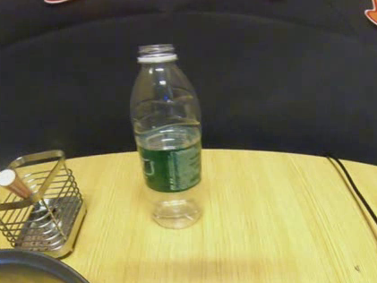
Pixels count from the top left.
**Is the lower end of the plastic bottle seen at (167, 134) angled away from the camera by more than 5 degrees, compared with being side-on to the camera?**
Yes

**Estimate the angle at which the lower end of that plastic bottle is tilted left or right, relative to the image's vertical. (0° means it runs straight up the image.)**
Right by 7 degrees

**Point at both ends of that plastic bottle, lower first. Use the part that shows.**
(177, 228) and (155, 44)

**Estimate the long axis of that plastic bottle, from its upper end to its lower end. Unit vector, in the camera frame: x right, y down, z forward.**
[0.05, 0.96, 0.27]

